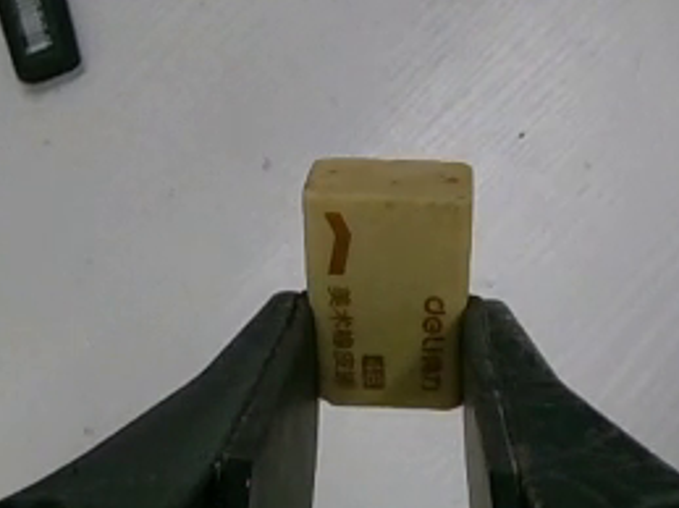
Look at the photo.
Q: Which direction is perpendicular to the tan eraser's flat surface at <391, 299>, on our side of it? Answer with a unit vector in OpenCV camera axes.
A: x=-0.13, y=0.49, z=-0.86
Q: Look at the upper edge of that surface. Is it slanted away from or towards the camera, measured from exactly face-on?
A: towards
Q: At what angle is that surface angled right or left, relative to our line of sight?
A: 6° left
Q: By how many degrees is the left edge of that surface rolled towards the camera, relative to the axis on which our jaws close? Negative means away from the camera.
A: -3
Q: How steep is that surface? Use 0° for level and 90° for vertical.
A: 48°
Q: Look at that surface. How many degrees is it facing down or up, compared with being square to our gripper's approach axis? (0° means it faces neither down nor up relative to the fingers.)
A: 24° up
